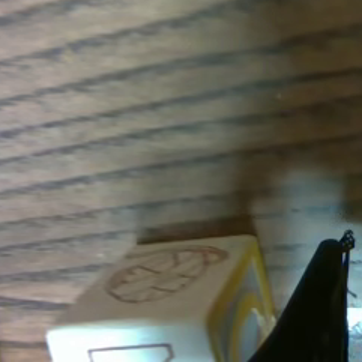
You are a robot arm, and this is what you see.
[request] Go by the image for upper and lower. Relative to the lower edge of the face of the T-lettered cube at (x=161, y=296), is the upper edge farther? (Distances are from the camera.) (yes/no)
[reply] Yes.
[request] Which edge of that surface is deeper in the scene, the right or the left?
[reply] The left edge.
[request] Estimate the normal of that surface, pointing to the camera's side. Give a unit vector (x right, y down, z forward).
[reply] x=-0.23, y=-0.91, z=-0.34
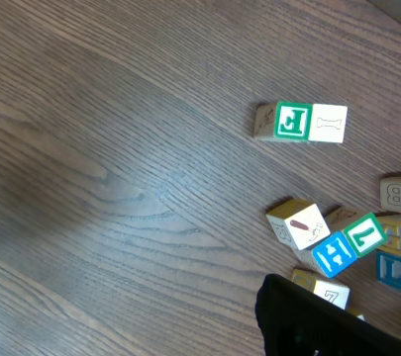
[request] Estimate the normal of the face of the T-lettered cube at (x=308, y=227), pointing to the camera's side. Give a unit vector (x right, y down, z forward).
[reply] x=0.34, y=0.03, z=-0.94
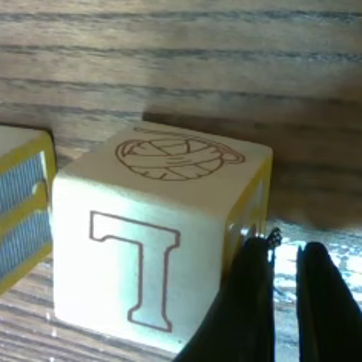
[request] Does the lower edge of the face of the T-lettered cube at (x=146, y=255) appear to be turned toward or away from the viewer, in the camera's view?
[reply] Away from the viewer.
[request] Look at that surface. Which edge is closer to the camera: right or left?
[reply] The right edge.
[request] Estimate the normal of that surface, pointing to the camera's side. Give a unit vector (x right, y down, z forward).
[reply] x=-0.41, y=0.36, z=-0.84
